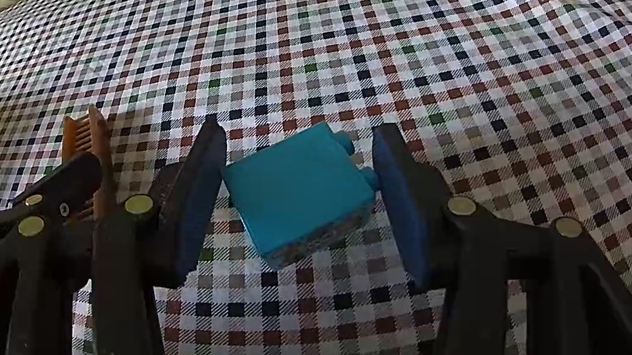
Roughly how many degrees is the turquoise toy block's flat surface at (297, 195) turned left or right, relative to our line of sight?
4° left
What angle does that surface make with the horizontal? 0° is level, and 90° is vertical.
8°
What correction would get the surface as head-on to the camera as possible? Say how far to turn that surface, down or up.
Turn it 22° down
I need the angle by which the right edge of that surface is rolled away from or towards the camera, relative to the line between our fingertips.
4° towards the camera
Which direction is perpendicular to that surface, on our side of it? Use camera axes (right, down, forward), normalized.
[-0.03, -0.42, -0.91]
